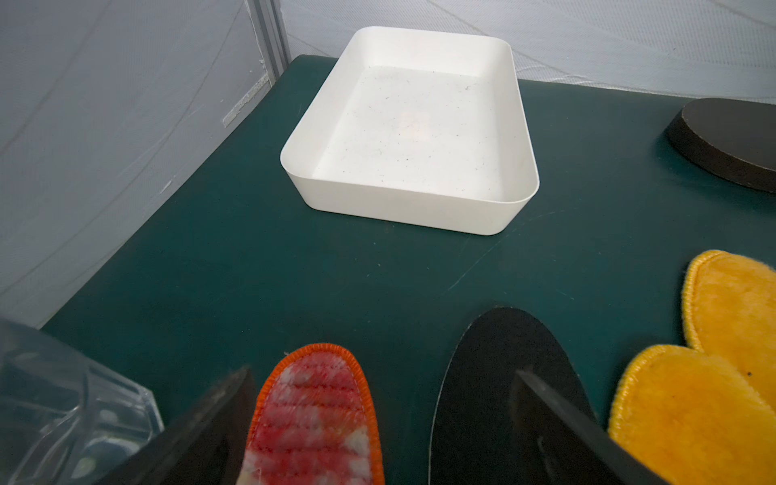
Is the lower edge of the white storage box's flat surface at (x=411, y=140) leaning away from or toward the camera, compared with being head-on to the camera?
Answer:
Toward.
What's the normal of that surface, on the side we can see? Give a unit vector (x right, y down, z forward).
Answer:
x=0.00, y=-0.60, z=-0.80
